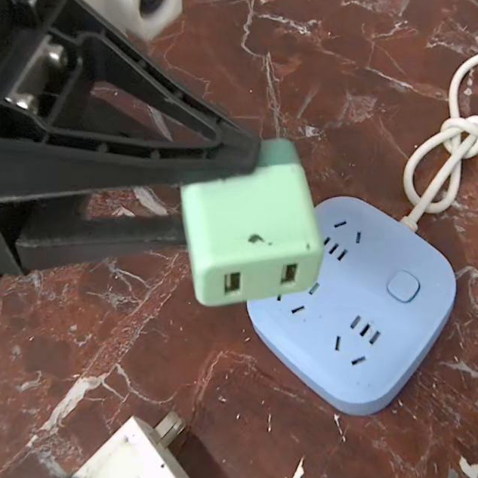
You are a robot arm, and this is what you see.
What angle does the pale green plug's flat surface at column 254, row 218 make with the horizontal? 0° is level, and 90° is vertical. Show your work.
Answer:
Normal (right, down, forward): [0.02, -0.51, -0.86]
Up: [-0.23, -0.49, -0.84]
Result: 14 degrees
